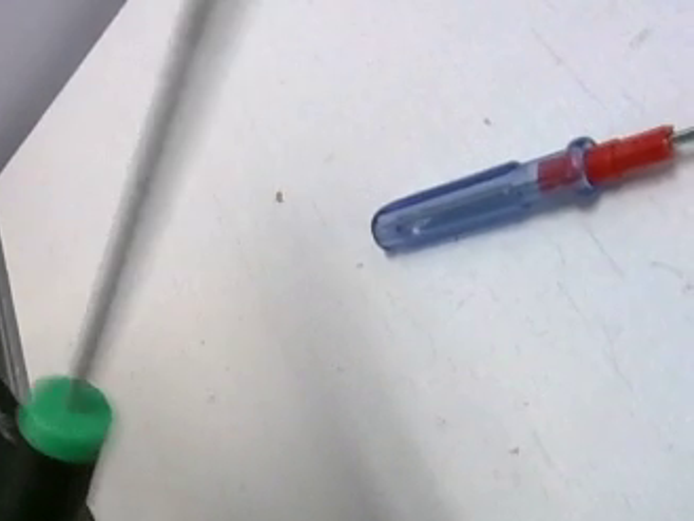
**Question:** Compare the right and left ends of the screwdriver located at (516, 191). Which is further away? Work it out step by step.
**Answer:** Ends: right (693, 136); left (372, 235)
Axis, left to right (right, down, forward): (0.82, -0.20, -0.54)
Result: left

